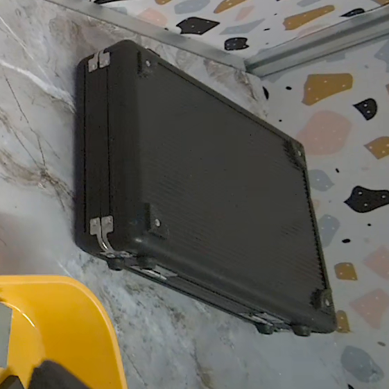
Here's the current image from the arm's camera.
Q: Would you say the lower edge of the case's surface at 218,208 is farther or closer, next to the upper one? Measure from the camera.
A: Closer
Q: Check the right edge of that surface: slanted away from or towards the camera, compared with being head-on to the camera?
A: Away from the camera
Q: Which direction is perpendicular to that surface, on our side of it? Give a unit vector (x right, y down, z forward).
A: x=0.87, y=-0.19, z=-0.46
